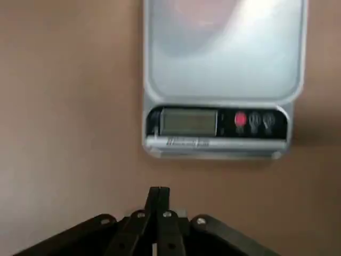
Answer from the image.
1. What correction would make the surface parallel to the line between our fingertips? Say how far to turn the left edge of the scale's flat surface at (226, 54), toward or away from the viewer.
Turn it 3 degrees away from the viewer.
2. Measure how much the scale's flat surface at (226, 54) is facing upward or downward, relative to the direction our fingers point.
3 degrees up.
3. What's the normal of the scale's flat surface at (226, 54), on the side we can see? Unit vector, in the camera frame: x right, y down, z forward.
[0.03, 0.06, -1.00]
